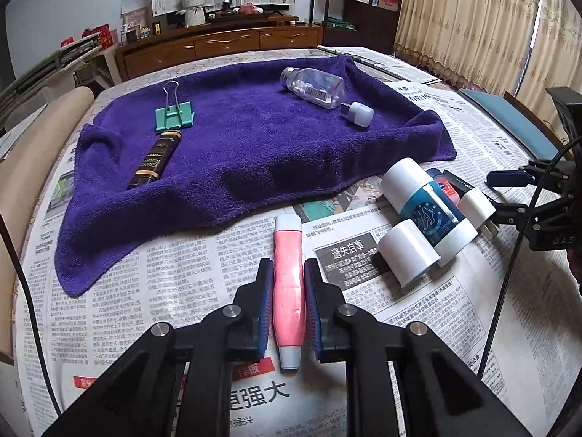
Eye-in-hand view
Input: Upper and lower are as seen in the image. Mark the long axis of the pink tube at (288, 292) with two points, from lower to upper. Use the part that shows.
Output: (289, 370) and (287, 213)
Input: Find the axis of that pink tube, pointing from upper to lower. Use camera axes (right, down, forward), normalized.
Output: x=0.02, y=0.84, z=-0.54
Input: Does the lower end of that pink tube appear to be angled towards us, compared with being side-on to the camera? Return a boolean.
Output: True
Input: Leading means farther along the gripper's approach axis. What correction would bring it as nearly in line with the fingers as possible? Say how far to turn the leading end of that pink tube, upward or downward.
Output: Turn it 39° down.
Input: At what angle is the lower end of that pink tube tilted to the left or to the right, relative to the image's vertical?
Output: 1° right.
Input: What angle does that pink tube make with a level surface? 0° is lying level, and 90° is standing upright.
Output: 3°.
